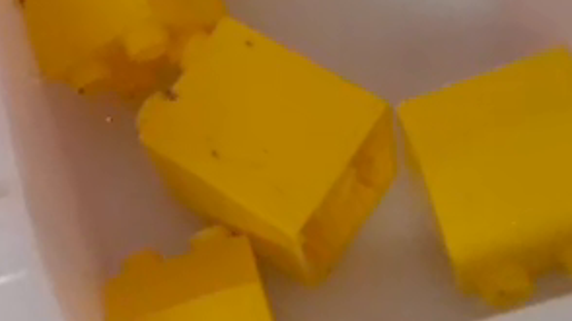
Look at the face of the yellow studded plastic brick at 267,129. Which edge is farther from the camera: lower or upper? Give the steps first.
Normal (right, down, forward): [-0.12, -0.39, -0.91]
Result: The upper edge.
